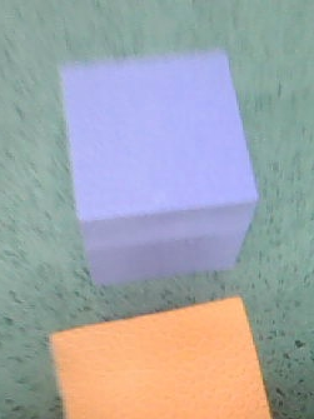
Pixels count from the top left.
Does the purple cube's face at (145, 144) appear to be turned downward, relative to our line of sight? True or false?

false

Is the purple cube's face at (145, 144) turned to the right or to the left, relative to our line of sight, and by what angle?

0°

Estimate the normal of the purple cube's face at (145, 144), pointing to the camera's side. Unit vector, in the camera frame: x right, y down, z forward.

(0.01, -0.44, -0.90)

